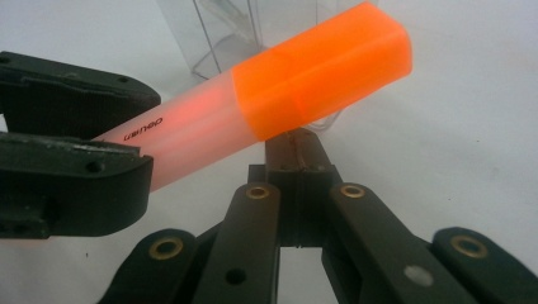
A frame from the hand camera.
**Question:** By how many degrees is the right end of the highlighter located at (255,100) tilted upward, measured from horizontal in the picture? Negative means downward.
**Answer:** 26

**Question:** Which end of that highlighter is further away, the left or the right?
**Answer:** The left end.

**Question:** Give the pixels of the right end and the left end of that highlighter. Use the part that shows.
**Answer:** (405,28) and (112,170)

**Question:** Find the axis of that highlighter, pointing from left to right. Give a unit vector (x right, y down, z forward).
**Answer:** x=0.90, y=-0.41, z=-0.16

